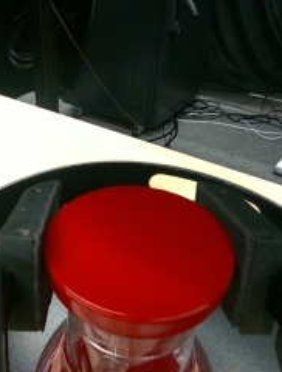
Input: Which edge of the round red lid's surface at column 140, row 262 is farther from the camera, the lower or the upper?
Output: upper
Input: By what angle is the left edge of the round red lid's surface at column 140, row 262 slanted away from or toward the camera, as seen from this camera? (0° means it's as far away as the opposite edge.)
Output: 8 degrees toward
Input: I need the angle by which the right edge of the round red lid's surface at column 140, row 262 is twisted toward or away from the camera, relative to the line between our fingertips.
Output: 0 degrees
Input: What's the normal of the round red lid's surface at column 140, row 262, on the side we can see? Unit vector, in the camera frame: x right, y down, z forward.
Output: x=0.08, y=-0.84, z=-0.54
